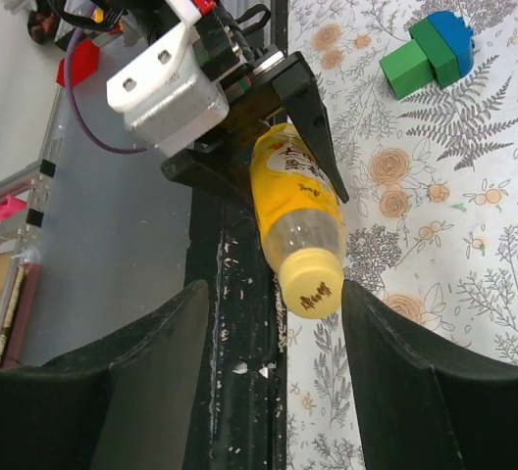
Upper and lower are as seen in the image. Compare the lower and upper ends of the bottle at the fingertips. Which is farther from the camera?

upper

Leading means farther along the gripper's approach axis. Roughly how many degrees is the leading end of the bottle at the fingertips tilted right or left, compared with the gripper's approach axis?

left by 8 degrees

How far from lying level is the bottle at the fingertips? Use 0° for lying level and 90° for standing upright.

20 degrees

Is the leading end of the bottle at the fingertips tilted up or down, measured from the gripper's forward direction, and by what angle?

down by 10 degrees

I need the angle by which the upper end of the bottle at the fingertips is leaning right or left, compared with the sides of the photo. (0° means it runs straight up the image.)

left by 15 degrees

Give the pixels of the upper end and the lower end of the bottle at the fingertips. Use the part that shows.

(272,126) and (323,317)

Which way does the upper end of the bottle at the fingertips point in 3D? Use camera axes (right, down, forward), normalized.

x=-0.09, y=-0.63, z=0.77

